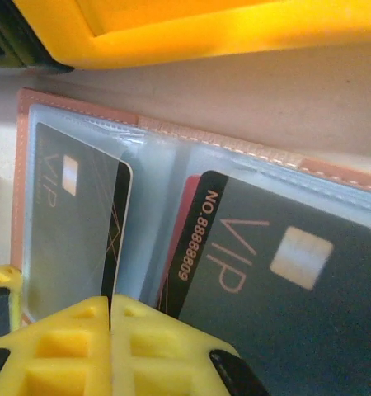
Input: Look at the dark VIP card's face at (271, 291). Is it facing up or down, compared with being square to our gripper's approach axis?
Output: Up
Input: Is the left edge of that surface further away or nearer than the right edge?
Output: Further away
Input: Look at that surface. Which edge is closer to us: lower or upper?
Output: Upper
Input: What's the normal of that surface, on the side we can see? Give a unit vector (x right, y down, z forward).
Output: x=-0.47, y=0.08, z=-0.88
